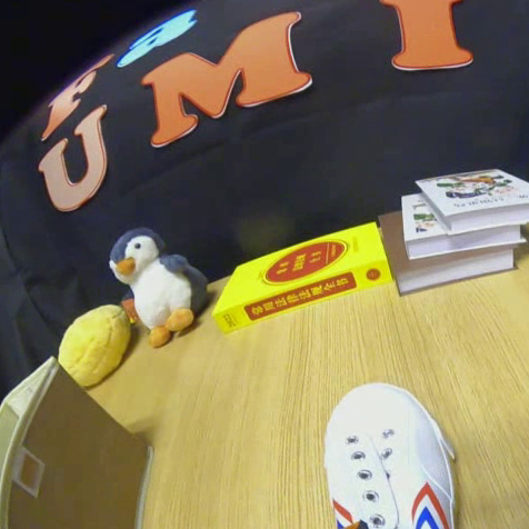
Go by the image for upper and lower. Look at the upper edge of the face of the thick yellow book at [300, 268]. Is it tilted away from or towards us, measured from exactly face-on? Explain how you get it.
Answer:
Normal (right, down, forward): [-0.41, -0.85, -0.33]
Result: away from us
